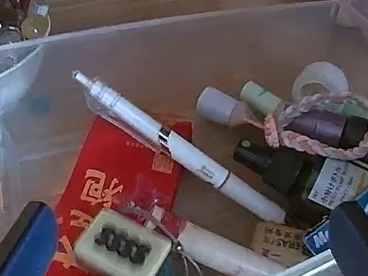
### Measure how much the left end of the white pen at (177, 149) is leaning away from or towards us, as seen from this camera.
5 degrees towards

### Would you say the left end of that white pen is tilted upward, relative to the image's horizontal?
yes

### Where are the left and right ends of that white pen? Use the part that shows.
(72, 73) and (283, 221)

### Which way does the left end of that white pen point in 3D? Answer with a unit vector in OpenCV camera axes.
x=-0.81, y=-0.58, z=-0.07

